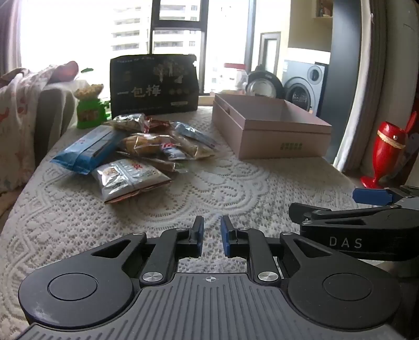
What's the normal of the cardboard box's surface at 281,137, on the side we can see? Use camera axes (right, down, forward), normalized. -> x=0.21, y=0.49, z=-0.85
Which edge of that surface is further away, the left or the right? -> The right edge.
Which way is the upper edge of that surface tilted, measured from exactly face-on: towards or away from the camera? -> Towards the camera.
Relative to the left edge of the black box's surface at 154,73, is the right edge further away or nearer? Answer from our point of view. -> Further away.
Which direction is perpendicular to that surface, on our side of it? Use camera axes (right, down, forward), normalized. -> x=0.47, y=0.27, z=-0.84
